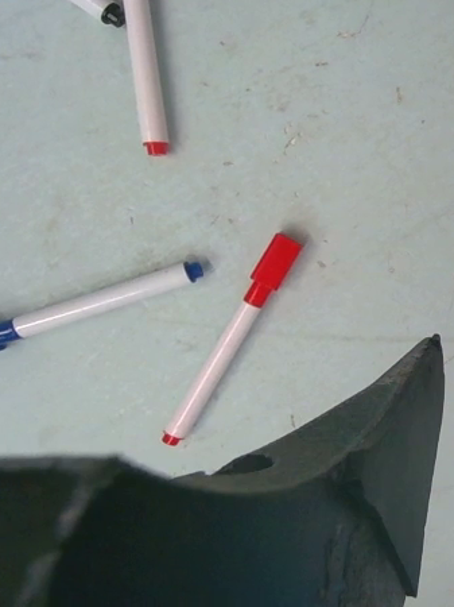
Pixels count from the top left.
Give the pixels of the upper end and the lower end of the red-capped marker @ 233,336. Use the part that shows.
291,238 and 170,445
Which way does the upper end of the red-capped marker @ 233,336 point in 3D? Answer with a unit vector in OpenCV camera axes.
[0.45, -0.86, -0.24]
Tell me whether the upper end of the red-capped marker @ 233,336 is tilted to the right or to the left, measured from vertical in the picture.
right
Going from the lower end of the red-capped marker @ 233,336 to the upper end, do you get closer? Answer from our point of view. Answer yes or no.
yes
